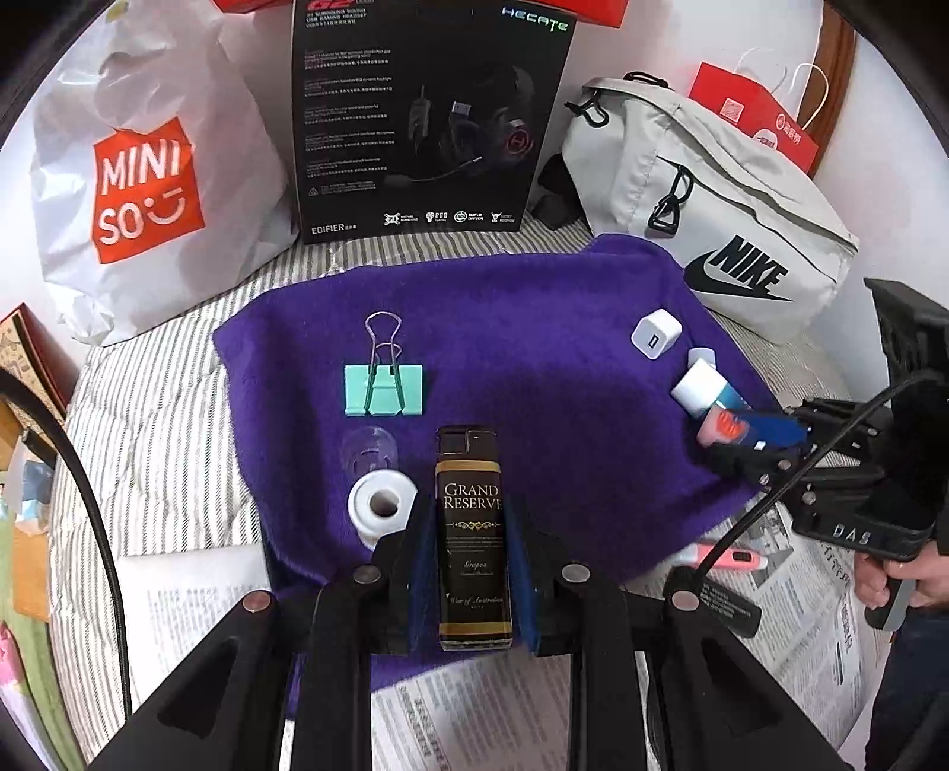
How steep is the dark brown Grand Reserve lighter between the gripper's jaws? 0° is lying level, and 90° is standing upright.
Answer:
3°.
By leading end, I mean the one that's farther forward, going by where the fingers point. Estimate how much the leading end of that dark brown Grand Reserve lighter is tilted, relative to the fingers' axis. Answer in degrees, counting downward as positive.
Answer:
-46
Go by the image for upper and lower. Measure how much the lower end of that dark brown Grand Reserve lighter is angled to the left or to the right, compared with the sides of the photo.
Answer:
3° to the right.
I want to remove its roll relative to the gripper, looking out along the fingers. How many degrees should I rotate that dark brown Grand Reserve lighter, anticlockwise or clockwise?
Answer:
Turn it 3° clockwise.
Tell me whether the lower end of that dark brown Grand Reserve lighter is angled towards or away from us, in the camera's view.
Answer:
Towards us.
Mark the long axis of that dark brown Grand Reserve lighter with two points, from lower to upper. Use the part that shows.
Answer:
column 477, row 650 and column 467, row 425
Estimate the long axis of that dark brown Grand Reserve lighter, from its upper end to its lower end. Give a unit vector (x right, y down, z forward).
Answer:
(0.05, 0.84, -0.54)
